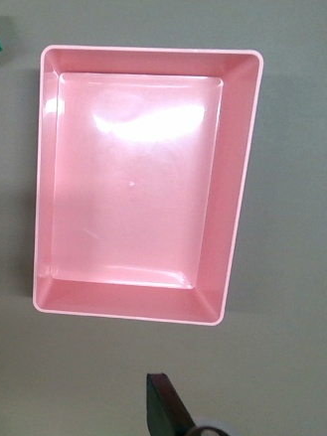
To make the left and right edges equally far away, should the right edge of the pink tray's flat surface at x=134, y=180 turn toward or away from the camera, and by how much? Turn it toward the camera by 4 degrees
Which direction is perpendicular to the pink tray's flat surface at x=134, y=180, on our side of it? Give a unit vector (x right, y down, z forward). [0.13, 0.20, -0.97]
